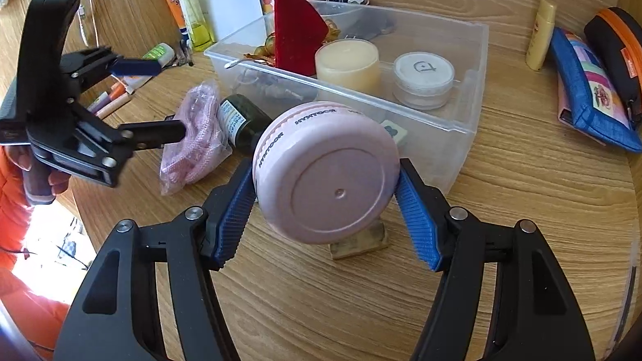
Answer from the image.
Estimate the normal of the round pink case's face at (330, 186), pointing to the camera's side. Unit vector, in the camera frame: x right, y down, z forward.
(0.29, 0.57, -0.77)
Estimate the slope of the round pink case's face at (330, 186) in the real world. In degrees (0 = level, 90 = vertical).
73°
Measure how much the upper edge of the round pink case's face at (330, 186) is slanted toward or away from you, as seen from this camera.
38° toward me
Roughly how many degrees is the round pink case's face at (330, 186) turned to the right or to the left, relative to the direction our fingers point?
18° to the right
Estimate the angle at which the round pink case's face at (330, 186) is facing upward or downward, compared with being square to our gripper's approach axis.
4° downward
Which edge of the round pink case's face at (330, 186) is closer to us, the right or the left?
the left edge
